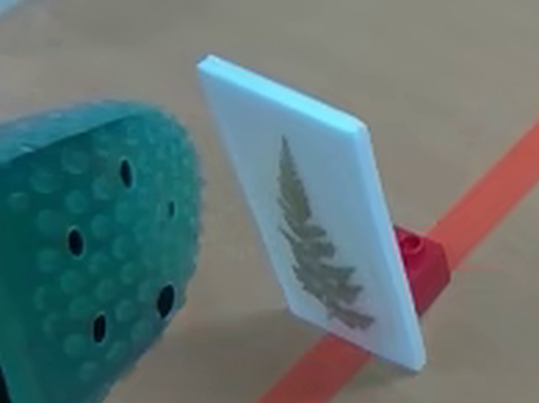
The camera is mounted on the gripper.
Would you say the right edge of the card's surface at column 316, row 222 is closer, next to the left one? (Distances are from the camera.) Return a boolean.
True
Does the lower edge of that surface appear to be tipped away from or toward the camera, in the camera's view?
Away from the camera
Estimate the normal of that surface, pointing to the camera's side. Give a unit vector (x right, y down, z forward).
[-0.64, 0.63, -0.44]
